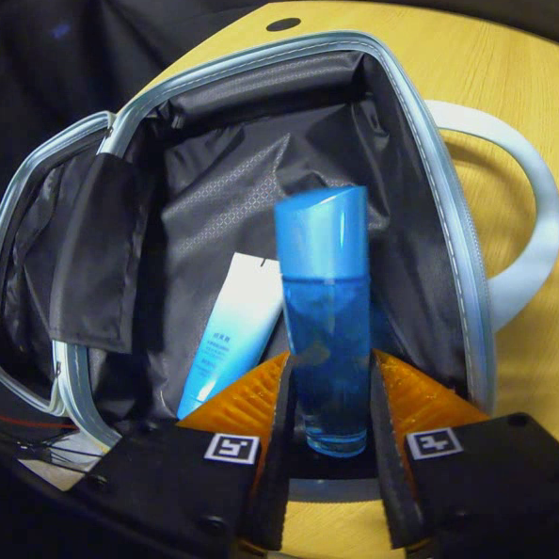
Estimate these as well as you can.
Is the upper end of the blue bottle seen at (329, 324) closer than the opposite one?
yep
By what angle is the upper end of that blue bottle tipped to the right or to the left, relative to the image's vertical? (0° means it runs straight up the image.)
left by 4°
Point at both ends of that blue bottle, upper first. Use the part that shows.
(321, 187) and (338, 458)
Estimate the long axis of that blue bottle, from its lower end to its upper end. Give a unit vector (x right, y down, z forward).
(-0.08, -0.96, -0.26)
